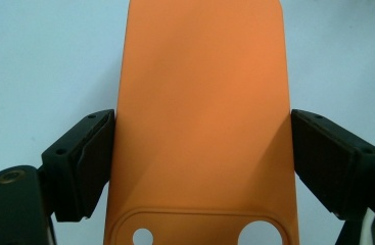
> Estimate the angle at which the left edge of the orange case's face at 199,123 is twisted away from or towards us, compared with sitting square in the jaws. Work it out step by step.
Normal (right, down, forward): (0.02, -0.19, -0.98)
Line between the fingertips: (1.00, 0.00, 0.00)
Result: 1 degree towards us.
